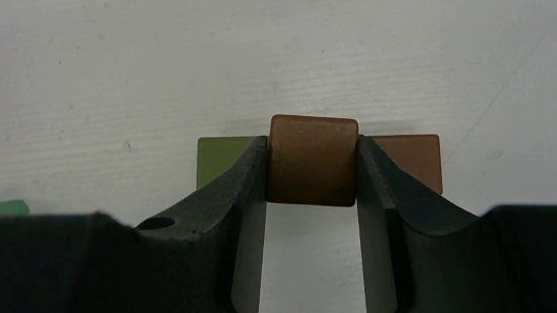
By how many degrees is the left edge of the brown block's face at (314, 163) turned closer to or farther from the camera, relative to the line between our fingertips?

1° closer

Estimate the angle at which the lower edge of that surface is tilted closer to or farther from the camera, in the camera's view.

0°

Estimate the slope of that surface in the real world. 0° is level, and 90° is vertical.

2°

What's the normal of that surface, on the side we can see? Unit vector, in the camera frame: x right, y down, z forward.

x=-0.08, y=-0.01, z=-1.00

